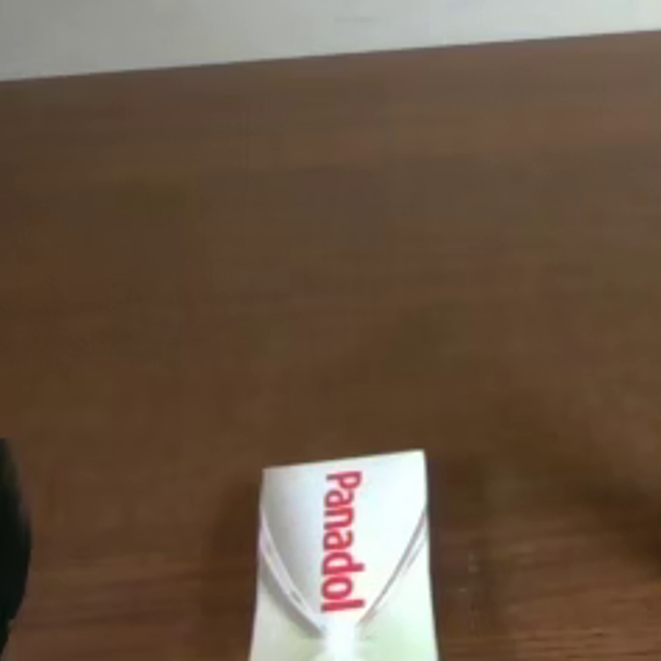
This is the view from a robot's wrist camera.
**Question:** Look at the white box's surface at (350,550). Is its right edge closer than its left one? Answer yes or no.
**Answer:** yes

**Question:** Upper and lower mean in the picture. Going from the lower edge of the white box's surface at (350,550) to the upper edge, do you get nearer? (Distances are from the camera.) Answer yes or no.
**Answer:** no

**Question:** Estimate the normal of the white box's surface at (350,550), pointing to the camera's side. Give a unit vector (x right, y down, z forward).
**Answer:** (-0.13, -0.77, -0.62)

